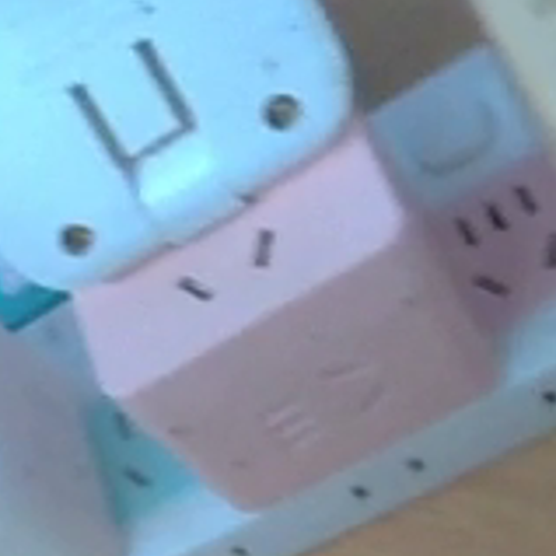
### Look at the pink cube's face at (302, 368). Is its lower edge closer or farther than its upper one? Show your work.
Normal (right, down, forward): (0.32, 0.72, -0.62)
Result: farther

